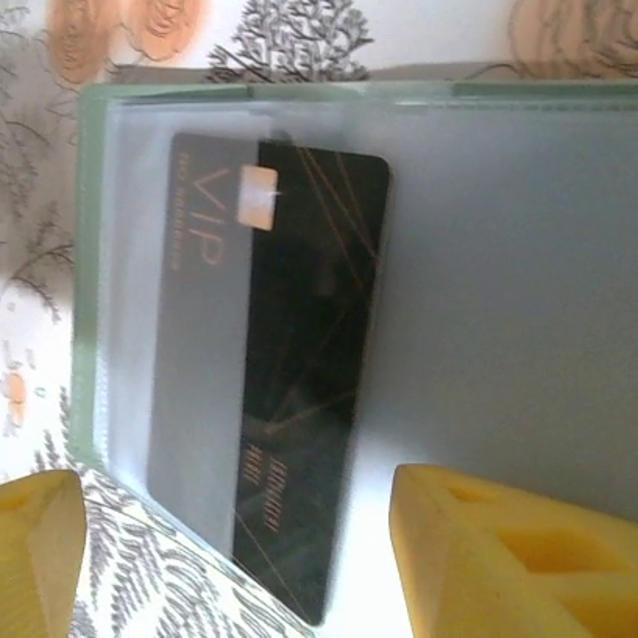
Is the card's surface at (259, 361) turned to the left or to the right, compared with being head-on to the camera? To the left
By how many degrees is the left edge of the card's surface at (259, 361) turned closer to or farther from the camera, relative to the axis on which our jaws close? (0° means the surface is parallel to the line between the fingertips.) 47 degrees farther from the camera
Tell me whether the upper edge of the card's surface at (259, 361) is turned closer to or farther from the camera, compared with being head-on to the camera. Closer to the camera
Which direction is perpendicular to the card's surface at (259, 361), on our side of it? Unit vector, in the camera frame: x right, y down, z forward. [-0.63, 0.12, -0.77]
